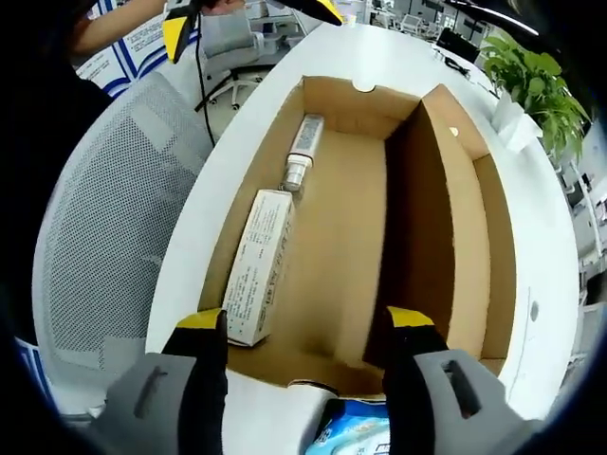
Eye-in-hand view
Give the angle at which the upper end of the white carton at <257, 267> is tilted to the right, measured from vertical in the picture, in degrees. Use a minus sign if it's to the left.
14
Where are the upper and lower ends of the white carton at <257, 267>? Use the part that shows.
<278, 190> and <240, 344>
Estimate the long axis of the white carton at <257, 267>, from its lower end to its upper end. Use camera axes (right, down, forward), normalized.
x=0.19, y=-0.92, z=0.35
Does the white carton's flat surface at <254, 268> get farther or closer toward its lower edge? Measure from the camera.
closer
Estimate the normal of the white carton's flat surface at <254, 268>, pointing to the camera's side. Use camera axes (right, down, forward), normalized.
x=0.05, y=-0.36, z=-0.93
